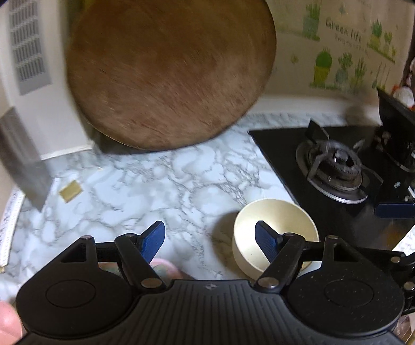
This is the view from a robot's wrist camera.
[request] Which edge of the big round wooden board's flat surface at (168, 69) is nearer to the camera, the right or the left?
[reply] the left edge
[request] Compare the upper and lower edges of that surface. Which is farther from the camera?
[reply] the lower edge
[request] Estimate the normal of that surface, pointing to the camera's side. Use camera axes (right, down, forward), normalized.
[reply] x=0.36, y=0.69, z=-0.63
